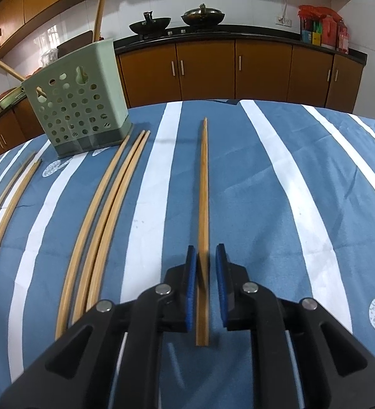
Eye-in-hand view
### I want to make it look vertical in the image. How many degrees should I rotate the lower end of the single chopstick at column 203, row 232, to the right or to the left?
turn it 1° right

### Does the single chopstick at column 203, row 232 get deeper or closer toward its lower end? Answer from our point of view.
closer

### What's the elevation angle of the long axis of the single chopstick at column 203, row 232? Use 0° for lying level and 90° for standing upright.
0°

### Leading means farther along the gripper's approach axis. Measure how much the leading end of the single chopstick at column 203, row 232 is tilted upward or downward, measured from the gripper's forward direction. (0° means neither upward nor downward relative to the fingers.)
36° up

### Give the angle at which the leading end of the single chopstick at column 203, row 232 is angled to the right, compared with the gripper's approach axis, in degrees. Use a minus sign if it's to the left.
0

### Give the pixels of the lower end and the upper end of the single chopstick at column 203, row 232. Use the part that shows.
column 202, row 346 and column 205, row 117

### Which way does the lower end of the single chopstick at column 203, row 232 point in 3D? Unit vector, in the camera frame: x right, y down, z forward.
[-0.06, 0.77, -0.64]

